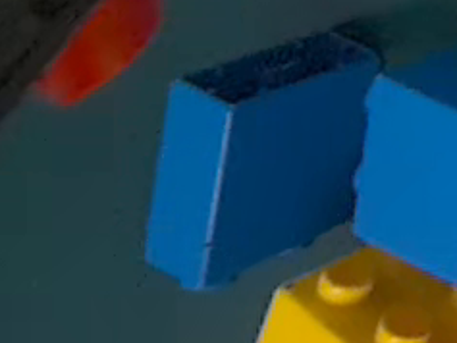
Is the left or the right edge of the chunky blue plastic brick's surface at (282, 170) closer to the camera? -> Left.
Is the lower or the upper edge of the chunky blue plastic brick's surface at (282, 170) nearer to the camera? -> Upper.
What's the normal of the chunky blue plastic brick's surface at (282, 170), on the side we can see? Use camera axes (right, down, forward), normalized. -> x=0.49, y=0.40, z=-0.77
